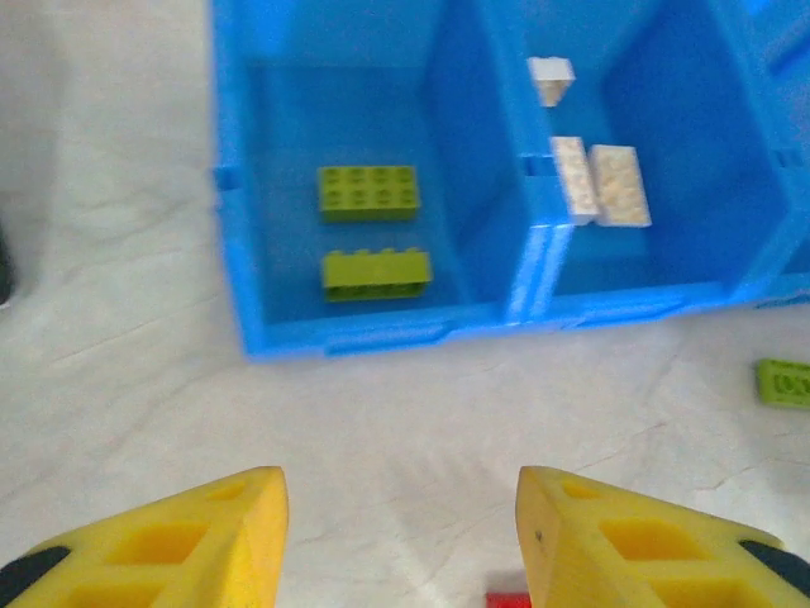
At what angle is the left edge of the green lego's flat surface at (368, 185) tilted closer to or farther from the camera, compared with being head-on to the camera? Closer to the camera by 5 degrees.
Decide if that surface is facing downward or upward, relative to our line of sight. Upward.
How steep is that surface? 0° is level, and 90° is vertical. 4 degrees.
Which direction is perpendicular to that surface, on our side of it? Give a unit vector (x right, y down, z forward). x=0.15, y=-0.22, z=-0.96
